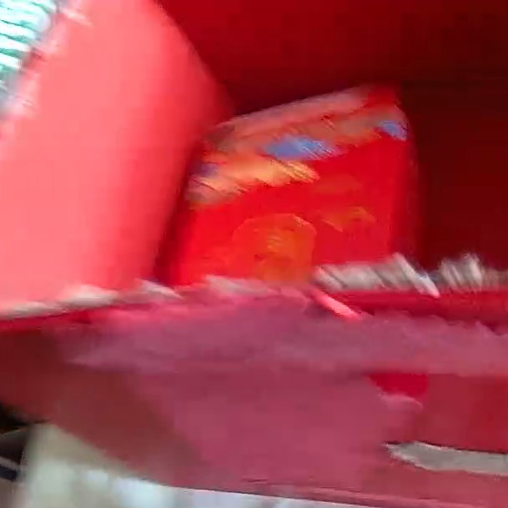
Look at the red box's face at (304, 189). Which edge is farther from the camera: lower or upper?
upper
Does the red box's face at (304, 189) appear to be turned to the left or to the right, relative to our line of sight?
left
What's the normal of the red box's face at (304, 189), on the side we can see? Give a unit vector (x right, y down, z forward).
x=-0.41, y=-0.58, z=-0.70
